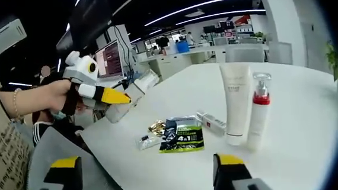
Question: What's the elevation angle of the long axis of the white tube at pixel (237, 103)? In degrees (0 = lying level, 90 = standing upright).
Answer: 85°

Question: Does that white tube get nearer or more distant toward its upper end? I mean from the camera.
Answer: Nearer

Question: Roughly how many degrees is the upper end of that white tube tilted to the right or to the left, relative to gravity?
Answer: 2° left

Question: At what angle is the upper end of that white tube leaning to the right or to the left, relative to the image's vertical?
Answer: 0°

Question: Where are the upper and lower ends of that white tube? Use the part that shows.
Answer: (234, 62) and (233, 145)

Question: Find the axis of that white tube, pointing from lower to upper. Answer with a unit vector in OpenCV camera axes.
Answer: [-0.22, -0.93, -0.29]

